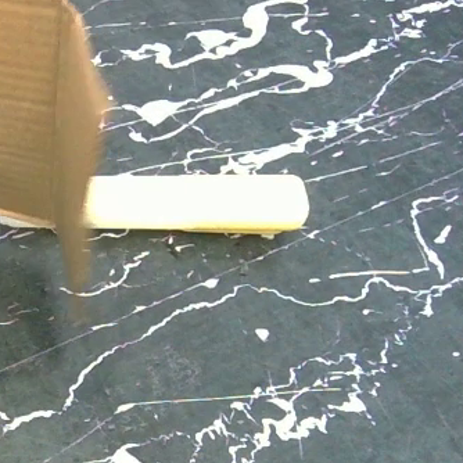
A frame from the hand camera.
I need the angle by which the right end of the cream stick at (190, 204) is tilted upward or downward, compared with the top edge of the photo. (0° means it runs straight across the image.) 1 degree down
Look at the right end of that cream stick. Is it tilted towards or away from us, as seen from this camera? away
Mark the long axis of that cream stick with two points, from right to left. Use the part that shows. (309, 205) and (85, 203)
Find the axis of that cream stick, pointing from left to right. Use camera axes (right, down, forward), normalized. (0.96, 0.06, 0.27)
